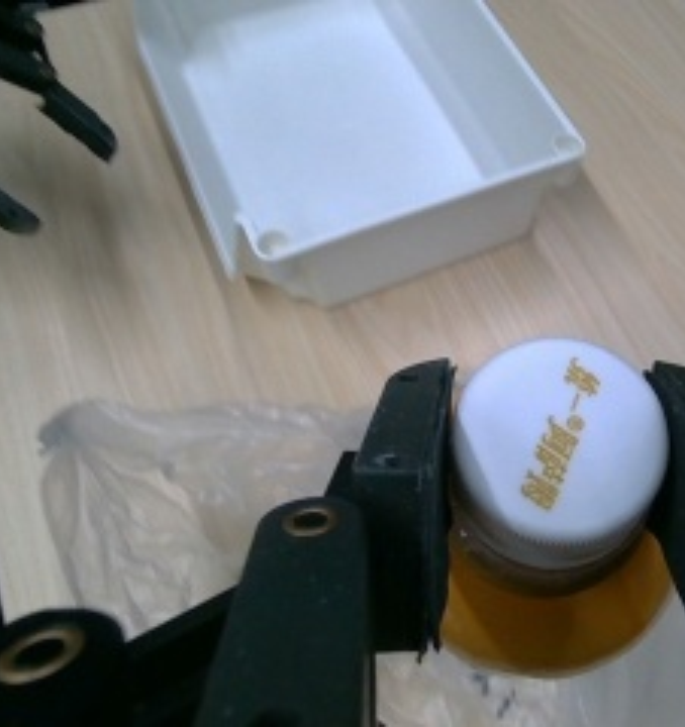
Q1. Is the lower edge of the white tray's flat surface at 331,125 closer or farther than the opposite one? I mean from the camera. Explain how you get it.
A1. Normal (right, down, forward): x=-0.13, y=-0.44, z=-0.89
Result: Closer

